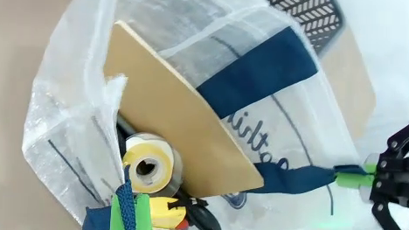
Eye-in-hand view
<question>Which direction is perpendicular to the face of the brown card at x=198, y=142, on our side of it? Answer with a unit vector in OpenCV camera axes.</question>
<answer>(-0.34, 0.62, -0.70)</answer>
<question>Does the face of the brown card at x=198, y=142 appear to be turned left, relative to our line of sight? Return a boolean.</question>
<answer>true</answer>
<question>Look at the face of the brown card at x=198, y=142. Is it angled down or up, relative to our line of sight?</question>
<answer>down</answer>
